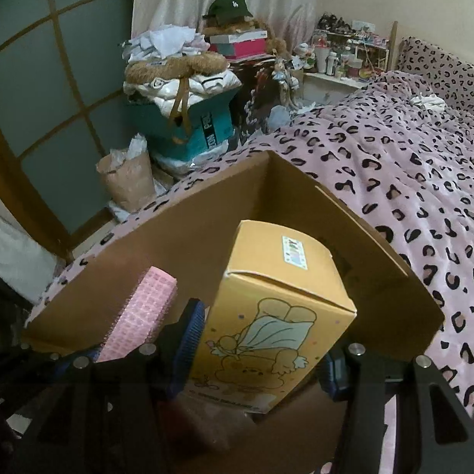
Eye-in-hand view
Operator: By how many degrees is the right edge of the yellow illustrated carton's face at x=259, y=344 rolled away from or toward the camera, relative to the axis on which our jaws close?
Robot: 6° toward
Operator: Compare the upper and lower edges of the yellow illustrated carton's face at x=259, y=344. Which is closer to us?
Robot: upper
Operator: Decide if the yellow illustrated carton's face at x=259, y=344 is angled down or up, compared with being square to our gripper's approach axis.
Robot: down
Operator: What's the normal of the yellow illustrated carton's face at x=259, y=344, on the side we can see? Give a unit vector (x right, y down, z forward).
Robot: x=-0.16, y=0.37, z=-0.91
